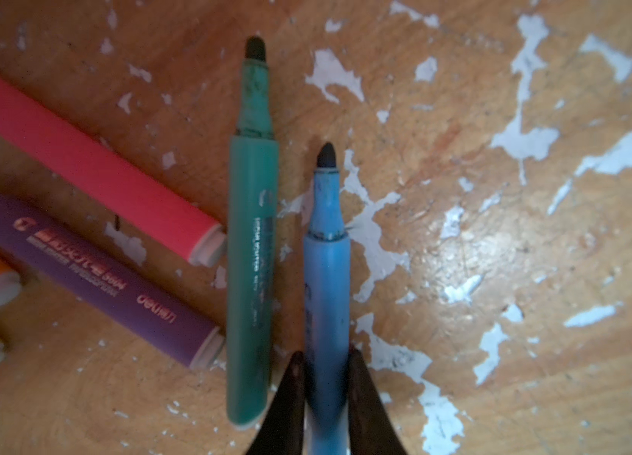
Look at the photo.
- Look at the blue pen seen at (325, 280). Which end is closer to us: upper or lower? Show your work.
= Ends: upper (325, 142); lower (325, 454)
Axis, lower to upper (right, down, forward): x=-0.01, y=-0.98, z=-0.18
Result: upper
